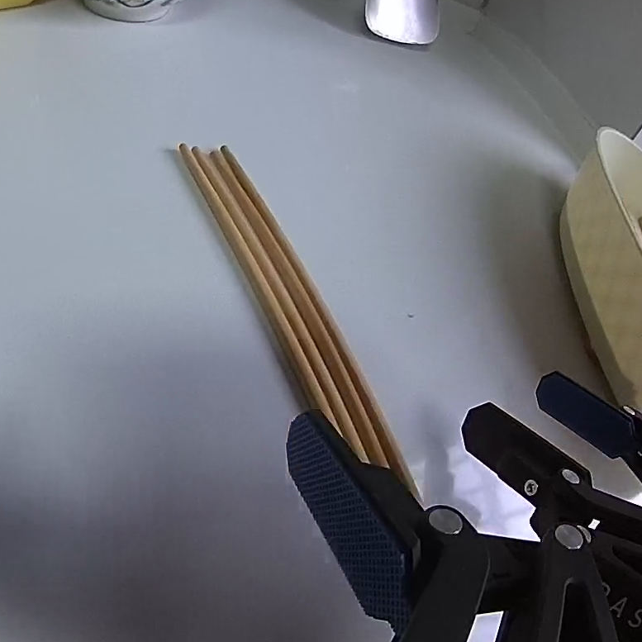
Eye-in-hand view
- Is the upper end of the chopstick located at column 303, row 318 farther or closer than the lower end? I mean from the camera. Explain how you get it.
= Ends: upper column 190, row 138; lower column 397, row 505
Axis, lower to upper (right, down, forward): [-0.50, -0.83, 0.24]
Result: farther
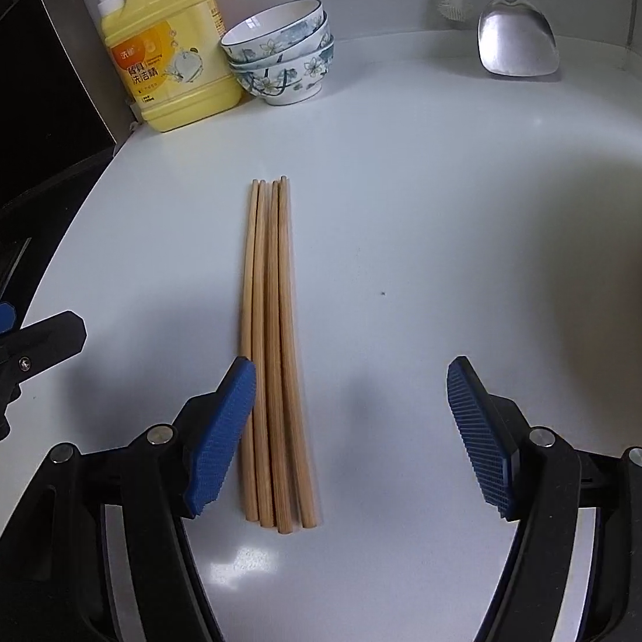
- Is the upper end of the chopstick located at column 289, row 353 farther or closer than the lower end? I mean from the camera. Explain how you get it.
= Ends: upper column 283, row 176; lower column 308, row 528
Axis, lower to upper (right, down, forward): [-0.10, -0.85, 0.51]
Result: farther
